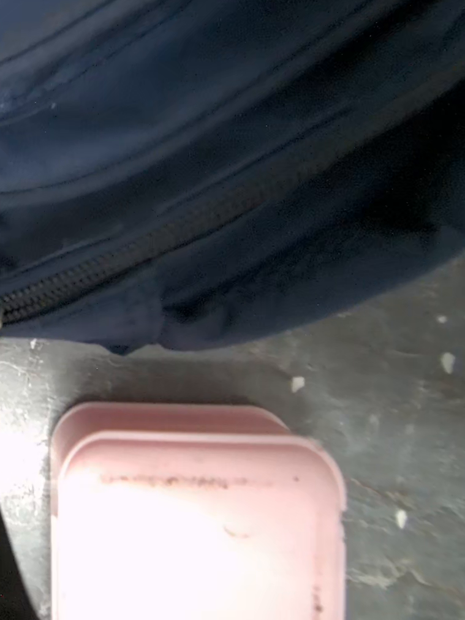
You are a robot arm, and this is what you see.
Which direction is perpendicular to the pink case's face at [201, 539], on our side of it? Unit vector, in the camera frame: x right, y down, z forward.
[0.45, 0.15, -0.88]
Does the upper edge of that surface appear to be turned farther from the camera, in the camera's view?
no
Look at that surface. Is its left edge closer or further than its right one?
closer
